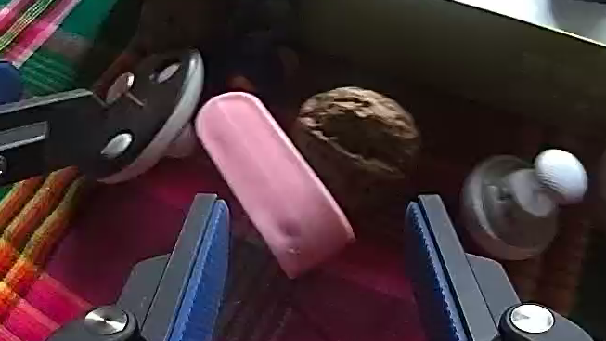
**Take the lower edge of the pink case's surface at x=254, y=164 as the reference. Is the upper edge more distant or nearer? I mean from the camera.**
more distant

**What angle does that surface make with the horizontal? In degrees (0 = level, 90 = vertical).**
7°

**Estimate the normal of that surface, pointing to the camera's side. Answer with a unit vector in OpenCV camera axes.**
[-0.17, -0.42, -0.89]

